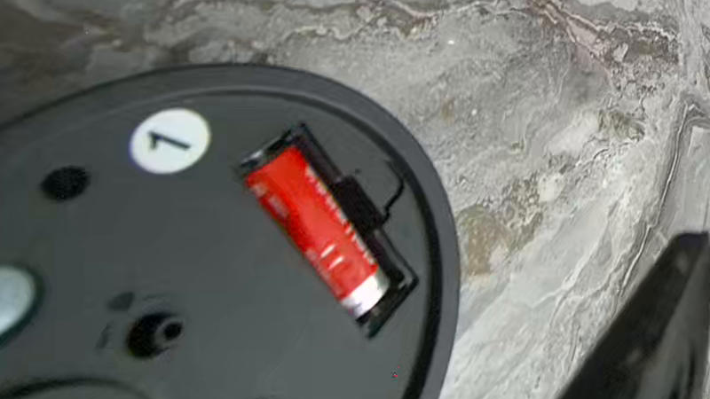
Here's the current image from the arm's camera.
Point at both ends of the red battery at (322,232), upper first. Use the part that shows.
(266,157) and (376,306)
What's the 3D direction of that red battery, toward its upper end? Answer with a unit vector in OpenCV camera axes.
x=-0.55, y=-0.80, z=-0.24
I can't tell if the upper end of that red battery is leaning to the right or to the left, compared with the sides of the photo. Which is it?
Left.
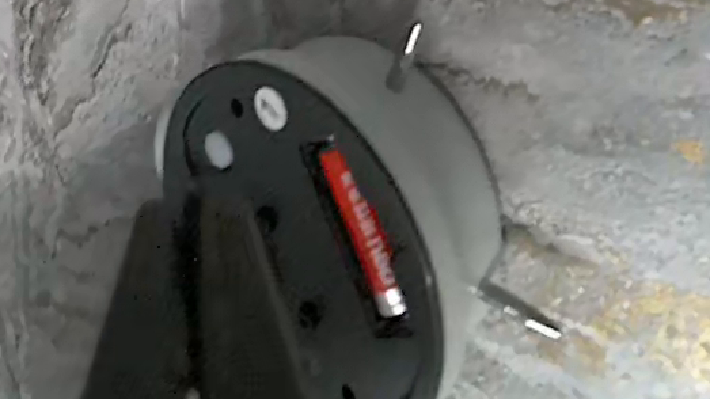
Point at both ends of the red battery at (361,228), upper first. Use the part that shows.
(326,145) and (398,317)
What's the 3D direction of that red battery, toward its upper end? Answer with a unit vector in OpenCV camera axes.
x=-0.41, y=-0.89, z=-0.20
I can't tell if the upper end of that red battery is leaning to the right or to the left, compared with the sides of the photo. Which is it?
Left.
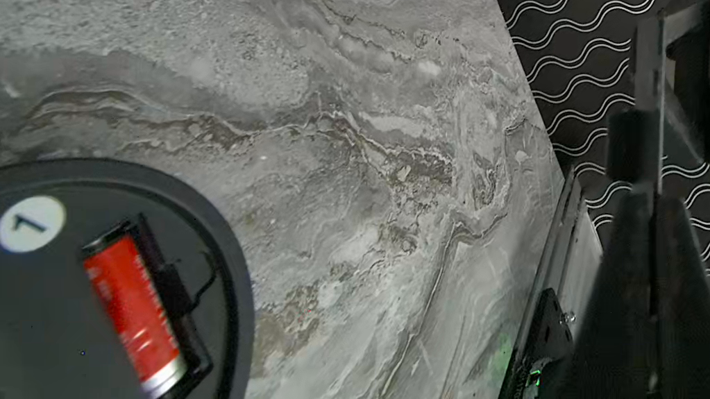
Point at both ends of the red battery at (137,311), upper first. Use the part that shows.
(104,234) and (170,389)
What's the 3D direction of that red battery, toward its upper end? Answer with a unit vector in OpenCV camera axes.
x=-0.43, y=-0.88, z=-0.22
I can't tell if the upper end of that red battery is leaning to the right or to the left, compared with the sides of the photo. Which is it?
Left.
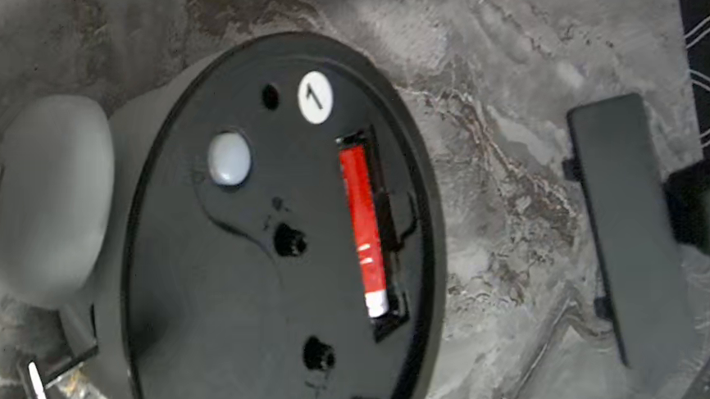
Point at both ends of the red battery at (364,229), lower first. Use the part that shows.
(380,317) and (350,145)
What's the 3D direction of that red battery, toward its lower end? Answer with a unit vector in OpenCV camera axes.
x=0.14, y=0.97, z=0.22
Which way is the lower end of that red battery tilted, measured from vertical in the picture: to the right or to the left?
Right.
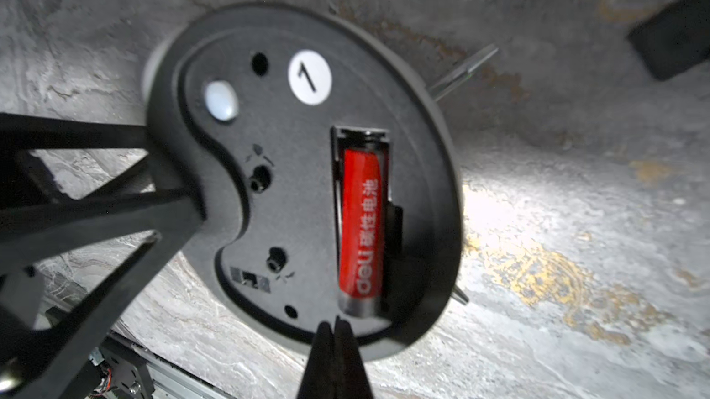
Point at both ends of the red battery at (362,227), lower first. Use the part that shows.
(361,317) and (363,144)
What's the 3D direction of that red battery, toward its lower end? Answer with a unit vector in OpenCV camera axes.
x=0.00, y=0.94, z=0.34
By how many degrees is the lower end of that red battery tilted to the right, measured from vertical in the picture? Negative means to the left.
0
